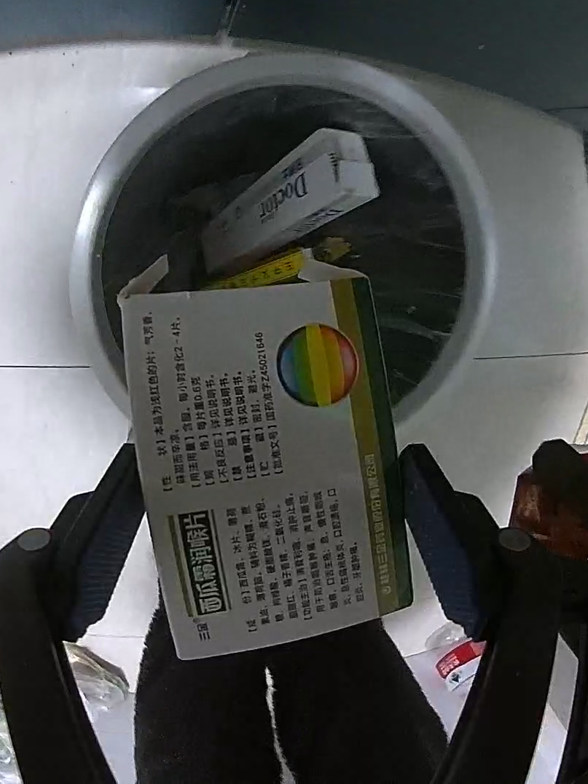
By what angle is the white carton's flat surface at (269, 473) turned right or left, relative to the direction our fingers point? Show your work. Normal (right, down, forward): (0.24, -0.08, -0.97)
Fingers: (-0.06, -0.39, 0.92)
Result: Right by 12°.
